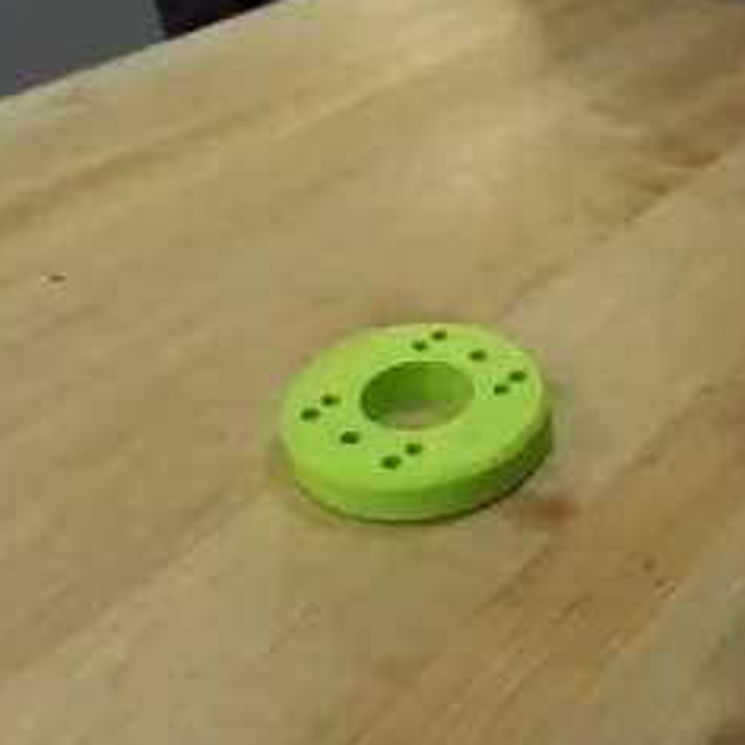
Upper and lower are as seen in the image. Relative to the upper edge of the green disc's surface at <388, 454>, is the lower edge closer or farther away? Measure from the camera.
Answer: Closer.
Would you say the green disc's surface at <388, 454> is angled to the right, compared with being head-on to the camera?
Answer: No.
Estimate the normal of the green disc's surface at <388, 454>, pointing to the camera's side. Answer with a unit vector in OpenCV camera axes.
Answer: x=-0.14, y=-0.77, z=-0.62
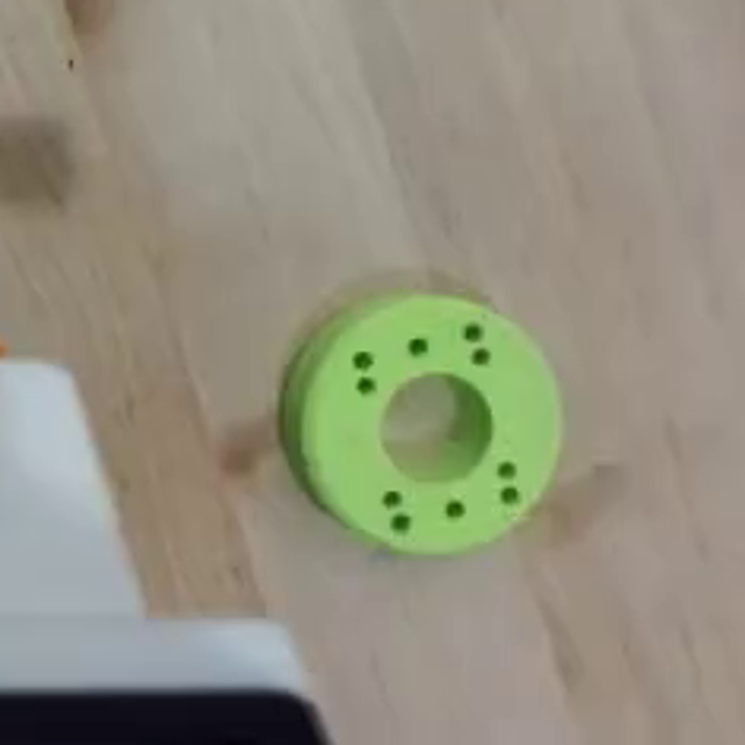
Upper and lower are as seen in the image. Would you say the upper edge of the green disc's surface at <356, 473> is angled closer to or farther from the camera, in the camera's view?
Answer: Closer to the camera.
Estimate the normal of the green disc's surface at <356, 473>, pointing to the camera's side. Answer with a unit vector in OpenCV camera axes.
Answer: x=0.49, y=0.16, z=-0.86
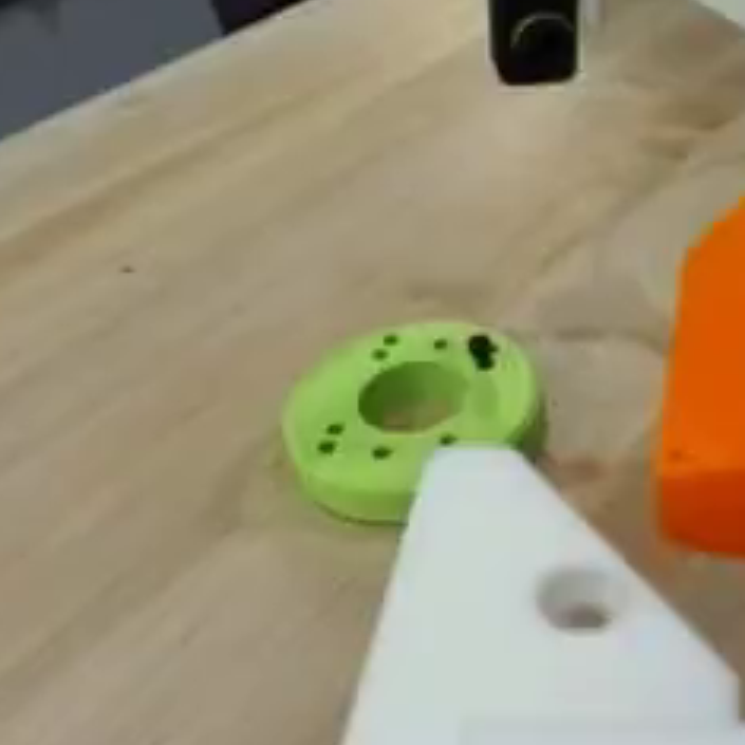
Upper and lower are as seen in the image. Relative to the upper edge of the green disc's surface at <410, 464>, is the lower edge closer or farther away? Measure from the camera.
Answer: Closer.
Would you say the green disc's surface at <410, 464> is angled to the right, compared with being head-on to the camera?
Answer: No.
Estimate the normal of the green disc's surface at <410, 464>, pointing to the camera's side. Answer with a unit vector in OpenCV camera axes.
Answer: x=-0.21, y=-0.75, z=-0.63
